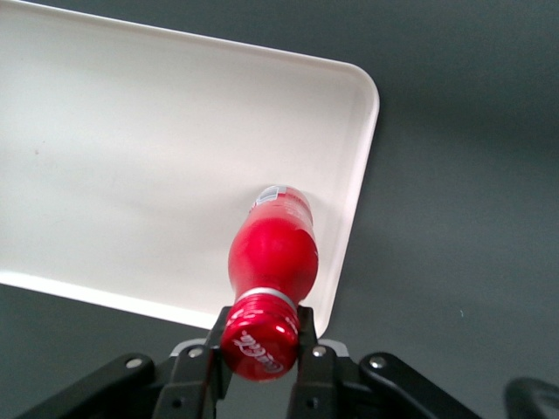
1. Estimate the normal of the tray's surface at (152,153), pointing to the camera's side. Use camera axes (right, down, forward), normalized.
x=-0.06, y=0.16, z=-0.98
